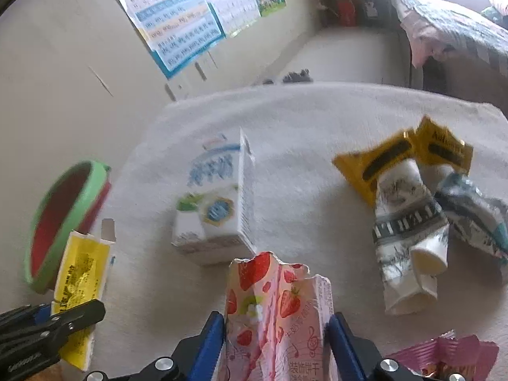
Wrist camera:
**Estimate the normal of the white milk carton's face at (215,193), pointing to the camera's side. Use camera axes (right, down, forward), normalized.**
x=-0.29, y=-0.60, z=-0.75

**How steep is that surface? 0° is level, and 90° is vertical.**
1 degree

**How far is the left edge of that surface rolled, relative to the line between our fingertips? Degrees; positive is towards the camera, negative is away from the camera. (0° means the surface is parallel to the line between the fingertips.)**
-13

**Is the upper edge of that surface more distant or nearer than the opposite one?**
More distant

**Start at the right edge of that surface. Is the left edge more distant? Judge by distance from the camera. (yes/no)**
Yes

